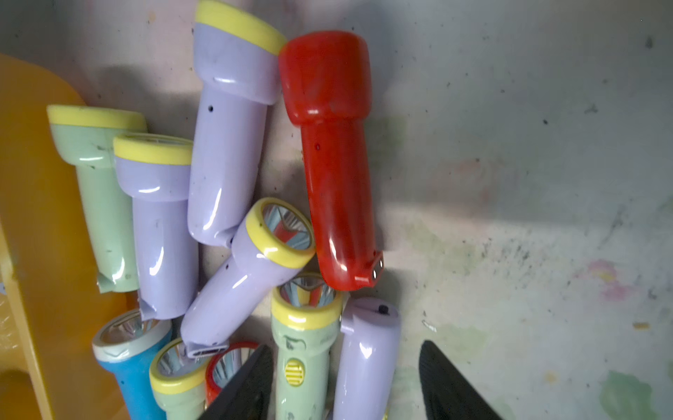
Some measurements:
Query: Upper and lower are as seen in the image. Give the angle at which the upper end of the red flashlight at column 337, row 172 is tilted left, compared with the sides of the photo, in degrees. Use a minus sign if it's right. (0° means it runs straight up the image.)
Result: 7
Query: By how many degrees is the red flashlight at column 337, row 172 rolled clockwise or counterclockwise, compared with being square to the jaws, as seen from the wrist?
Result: counterclockwise by 8 degrees
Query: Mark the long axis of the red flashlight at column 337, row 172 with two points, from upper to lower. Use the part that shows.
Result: column 319, row 31 and column 352, row 290
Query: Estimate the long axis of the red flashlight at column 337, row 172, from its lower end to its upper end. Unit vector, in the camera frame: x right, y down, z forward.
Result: (-0.14, -0.97, -0.22)
